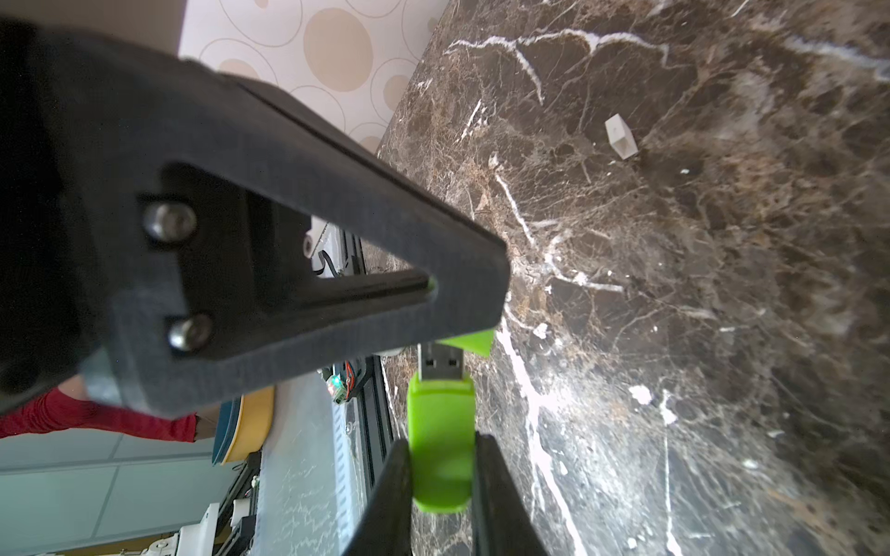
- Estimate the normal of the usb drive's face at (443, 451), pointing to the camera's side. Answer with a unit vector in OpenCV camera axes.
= x=0.04, y=0.19, z=-0.98
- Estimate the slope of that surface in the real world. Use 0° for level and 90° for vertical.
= 60°
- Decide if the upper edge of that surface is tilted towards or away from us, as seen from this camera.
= Towards
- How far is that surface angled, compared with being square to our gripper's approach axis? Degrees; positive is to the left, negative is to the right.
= -2
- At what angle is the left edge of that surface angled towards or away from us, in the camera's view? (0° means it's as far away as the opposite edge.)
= Towards by 2°
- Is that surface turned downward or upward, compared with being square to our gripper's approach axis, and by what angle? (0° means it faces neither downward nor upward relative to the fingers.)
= Up by 16°
